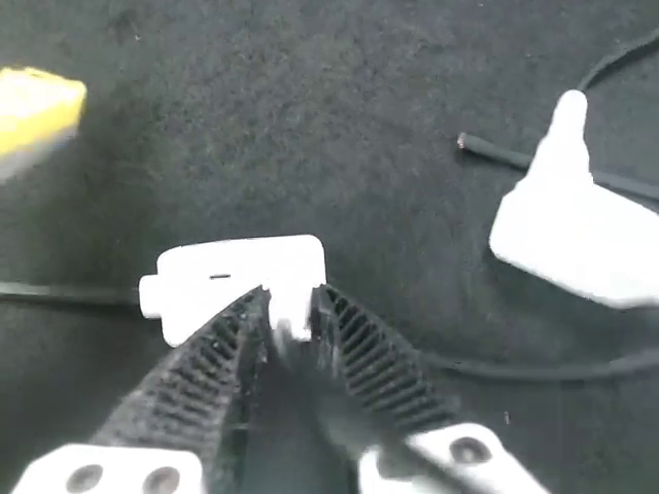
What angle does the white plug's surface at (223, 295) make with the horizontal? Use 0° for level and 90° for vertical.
2 deg.
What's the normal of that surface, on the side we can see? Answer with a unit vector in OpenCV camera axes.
x=0.01, y=-0.08, z=-1.00
